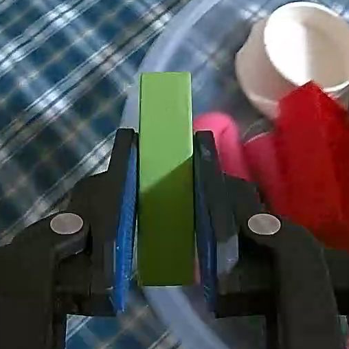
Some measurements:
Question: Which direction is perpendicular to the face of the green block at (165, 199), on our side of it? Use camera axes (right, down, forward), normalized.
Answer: [0.01, -0.13, -0.99]

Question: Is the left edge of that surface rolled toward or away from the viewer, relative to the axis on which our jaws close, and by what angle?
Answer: away by 2 degrees

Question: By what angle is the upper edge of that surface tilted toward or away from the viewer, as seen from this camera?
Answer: away by 4 degrees

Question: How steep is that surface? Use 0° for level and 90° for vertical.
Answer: 11 degrees

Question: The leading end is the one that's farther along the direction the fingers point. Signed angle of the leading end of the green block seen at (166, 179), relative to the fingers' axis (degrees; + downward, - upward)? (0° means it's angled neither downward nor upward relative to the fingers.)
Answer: -48

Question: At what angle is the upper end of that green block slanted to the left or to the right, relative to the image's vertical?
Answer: 0 degrees

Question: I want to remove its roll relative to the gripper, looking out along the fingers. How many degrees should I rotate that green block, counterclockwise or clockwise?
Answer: 0 degrees

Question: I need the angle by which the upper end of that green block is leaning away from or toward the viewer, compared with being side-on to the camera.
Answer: away by 7 degrees

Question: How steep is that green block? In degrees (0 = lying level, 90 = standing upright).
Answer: 11 degrees

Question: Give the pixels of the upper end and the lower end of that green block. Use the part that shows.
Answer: (166, 72) and (167, 285)

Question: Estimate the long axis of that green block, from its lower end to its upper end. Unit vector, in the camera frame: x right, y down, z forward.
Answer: [-0.01, -0.99, 0.13]

